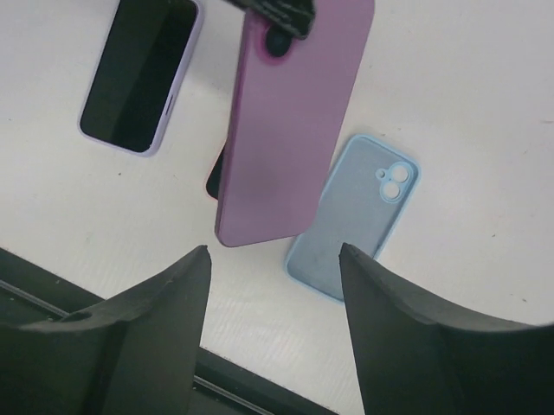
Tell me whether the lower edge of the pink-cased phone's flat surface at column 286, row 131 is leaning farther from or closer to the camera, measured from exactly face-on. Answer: Farther
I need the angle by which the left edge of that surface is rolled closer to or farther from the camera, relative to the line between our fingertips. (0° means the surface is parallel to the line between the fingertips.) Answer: Closer by 33°
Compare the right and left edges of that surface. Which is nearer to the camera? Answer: Left
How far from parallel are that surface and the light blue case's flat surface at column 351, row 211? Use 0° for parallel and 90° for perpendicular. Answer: 46°
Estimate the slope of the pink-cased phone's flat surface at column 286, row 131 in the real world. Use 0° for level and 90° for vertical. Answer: 46°
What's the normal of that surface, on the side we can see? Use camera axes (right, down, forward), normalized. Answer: x=0.54, y=0.51, z=-0.67
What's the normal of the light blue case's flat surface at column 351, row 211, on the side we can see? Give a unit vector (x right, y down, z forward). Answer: x=0.03, y=0.02, z=-1.00
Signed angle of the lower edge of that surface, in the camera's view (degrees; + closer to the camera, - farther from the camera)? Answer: -2
